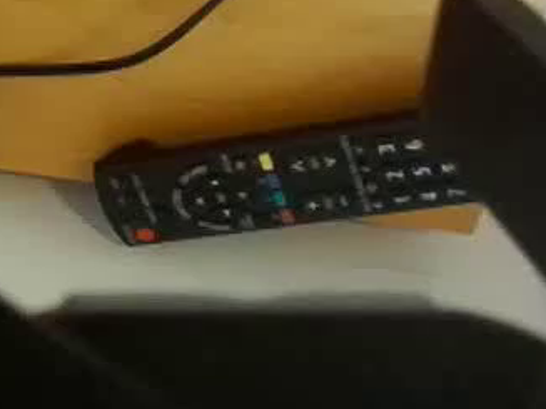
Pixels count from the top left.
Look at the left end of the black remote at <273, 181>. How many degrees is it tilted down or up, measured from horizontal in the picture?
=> 9 degrees down
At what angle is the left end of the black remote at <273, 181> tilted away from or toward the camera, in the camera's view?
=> 7 degrees away
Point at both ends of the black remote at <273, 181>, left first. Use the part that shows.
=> <97, 208> and <462, 152>
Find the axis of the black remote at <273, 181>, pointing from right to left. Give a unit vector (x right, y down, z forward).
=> [-0.98, 0.18, 0.12]
